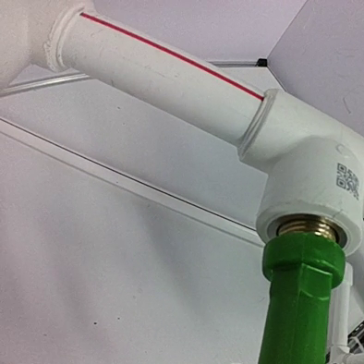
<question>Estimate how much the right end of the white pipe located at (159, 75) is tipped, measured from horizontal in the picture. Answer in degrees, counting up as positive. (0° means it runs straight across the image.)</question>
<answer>-26</answer>
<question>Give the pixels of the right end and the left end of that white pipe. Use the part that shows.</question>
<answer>(251, 122) and (64, 32)</answer>
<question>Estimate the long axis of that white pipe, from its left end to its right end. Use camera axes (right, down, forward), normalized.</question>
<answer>[0.90, 0.43, 0.01]</answer>
